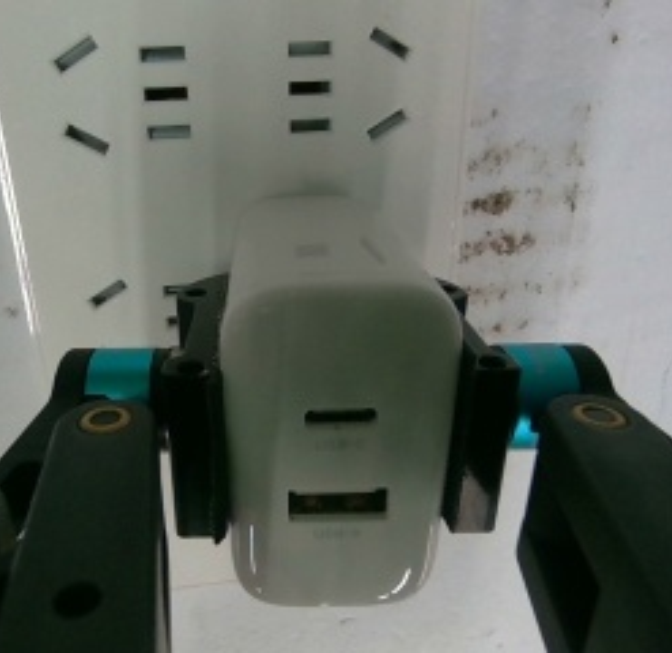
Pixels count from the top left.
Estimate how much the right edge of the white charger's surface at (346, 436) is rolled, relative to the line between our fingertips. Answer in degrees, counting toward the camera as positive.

-1

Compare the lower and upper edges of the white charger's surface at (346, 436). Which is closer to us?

the upper edge

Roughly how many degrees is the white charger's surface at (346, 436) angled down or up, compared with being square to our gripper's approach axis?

down by 3 deg

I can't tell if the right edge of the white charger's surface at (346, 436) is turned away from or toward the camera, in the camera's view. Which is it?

away from the camera

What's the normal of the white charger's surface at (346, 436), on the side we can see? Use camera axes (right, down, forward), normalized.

[0.15, 0.34, -0.93]

